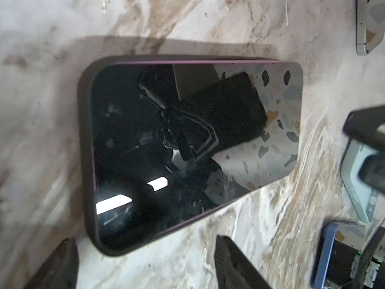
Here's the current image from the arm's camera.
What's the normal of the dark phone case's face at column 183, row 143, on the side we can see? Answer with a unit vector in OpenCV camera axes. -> x=0.69, y=0.17, z=-0.70
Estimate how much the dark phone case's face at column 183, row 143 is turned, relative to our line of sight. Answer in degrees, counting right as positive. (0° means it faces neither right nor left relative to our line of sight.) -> 43
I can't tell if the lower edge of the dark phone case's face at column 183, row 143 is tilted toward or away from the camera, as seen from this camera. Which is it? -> Away from the camera.
